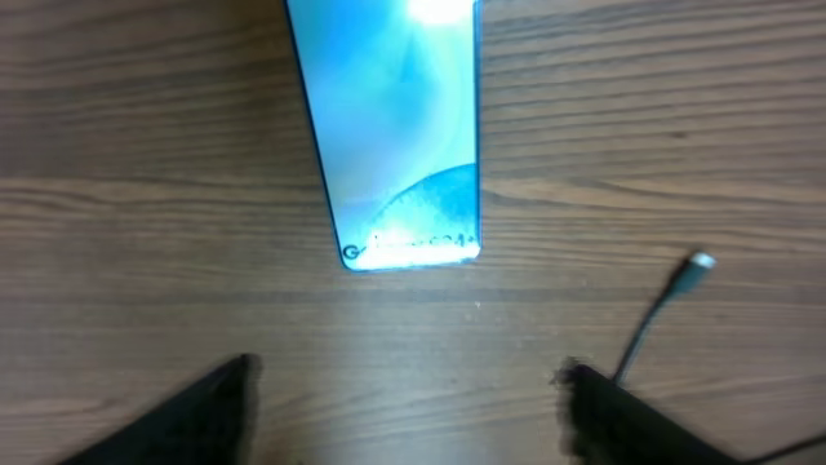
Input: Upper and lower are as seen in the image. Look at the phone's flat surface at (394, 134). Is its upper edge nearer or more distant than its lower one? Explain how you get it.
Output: Normal (right, down, forward): x=0.05, y=0.57, z=-0.82
Result: Nearer
